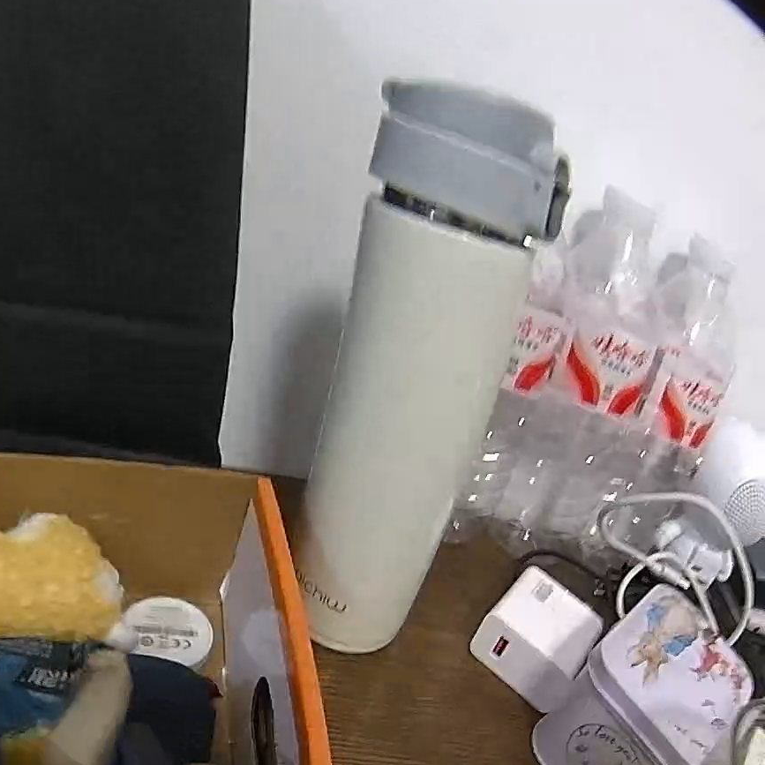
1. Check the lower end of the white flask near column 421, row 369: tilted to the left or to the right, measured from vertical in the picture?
To the left
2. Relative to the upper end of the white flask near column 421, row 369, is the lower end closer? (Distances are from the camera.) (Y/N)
N
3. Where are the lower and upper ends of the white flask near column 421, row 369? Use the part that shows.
column 331, row 647 and column 470, row 87
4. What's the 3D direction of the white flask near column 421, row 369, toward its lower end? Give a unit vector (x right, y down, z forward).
(-0.25, 0.90, 0.37)
